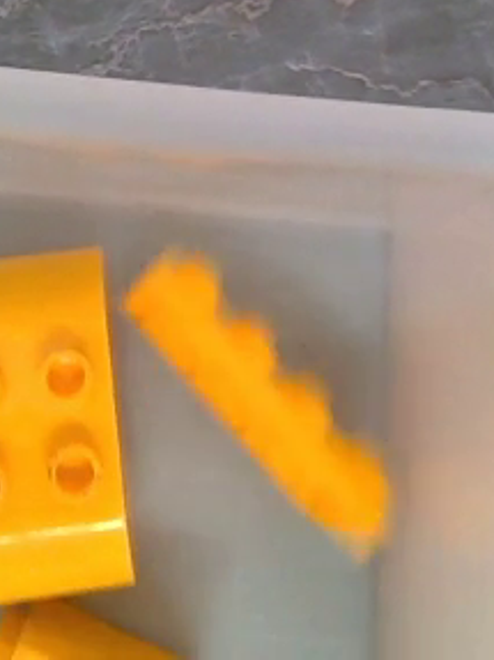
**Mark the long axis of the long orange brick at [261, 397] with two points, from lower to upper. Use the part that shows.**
[384, 542] and [150, 265]

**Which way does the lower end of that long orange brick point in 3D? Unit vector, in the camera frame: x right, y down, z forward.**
x=0.66, y=0.75, z=-0.03

